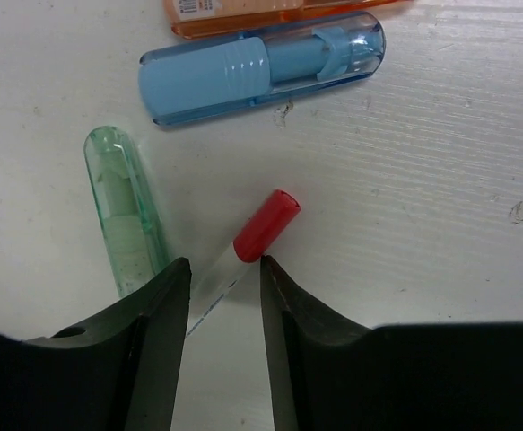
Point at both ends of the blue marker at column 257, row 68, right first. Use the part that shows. column 384, row 37 and column 142, row 98
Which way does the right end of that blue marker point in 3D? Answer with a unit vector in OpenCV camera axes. (0.97, -0.15, -0.17)
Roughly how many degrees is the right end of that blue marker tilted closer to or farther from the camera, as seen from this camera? closer by 7 deg
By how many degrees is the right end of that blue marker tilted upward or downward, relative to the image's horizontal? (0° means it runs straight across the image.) up by 14 deg
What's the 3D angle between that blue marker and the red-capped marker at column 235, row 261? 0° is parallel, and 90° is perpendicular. 43 deg
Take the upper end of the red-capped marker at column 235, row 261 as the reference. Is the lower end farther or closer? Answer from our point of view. farther
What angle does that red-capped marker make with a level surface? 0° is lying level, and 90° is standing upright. 7 deg
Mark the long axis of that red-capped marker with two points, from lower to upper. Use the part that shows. column 178, row 329 and column 291, row 196
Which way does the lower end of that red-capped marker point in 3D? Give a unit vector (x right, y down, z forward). (-0.56, 0.69, 0.46)
